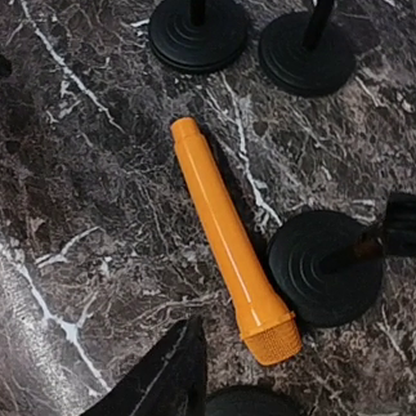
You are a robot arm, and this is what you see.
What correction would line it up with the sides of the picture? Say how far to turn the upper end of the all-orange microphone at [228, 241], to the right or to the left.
Turn it to the right by 22 deg

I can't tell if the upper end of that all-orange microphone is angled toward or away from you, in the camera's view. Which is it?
Away from me

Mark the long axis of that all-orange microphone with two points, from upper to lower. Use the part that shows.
[182, 118] and [282, 362]

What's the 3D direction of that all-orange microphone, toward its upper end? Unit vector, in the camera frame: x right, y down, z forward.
(-0.34, -0.89, 0.32)

